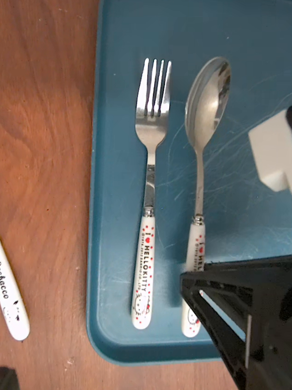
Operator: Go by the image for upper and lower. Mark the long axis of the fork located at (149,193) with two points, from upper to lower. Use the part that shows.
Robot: (156,58) and (141,329)
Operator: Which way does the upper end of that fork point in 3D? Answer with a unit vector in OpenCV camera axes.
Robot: x=0.06, y=-0.99, z=-0.09
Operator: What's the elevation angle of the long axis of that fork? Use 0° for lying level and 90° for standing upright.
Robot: 4 degrees
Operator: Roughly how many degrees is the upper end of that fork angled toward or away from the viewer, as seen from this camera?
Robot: 6 degrees toward
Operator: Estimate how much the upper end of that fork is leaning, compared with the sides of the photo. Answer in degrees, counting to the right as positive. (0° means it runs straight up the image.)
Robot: 3
